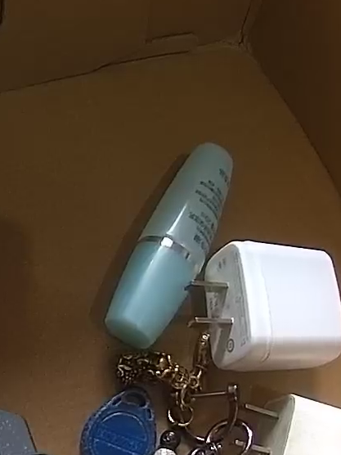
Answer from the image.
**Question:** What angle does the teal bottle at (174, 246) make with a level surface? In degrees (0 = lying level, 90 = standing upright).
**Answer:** 1 degree

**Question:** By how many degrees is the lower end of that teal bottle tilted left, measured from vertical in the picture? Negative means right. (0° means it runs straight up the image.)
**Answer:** 26

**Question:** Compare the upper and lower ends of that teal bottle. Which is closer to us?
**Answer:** The lower end

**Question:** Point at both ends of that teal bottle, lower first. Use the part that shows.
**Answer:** (123, 343) and (218, 145)

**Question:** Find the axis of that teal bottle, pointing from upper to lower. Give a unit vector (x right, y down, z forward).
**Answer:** (-0.38, 0.75, -0.54)

